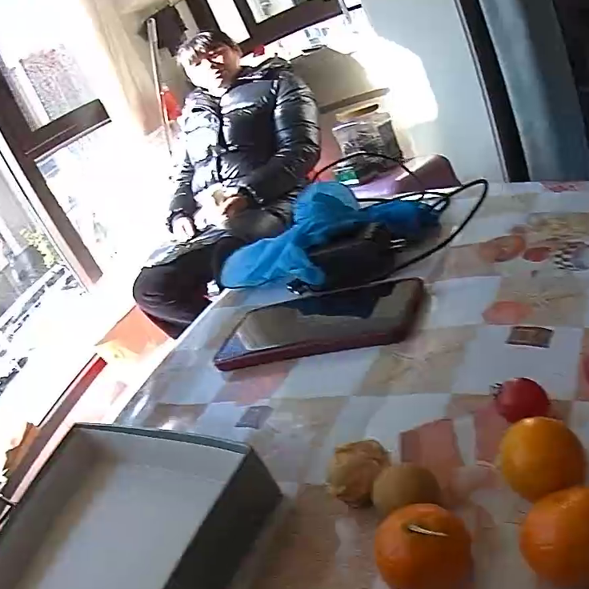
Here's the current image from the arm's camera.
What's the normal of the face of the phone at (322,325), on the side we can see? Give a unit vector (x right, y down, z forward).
[-0.42, -0.82, -0.38]

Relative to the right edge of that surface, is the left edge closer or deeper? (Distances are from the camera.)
deeper

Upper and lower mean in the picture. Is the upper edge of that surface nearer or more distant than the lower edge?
more distant

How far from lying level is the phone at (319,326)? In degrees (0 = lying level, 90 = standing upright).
0°

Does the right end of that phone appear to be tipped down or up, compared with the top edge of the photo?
up

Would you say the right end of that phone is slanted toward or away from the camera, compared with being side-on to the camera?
toward the camera

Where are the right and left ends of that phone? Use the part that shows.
(428,307) and (211,353)

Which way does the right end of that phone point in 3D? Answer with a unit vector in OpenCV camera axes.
[0.85, -0.21, -0.49]

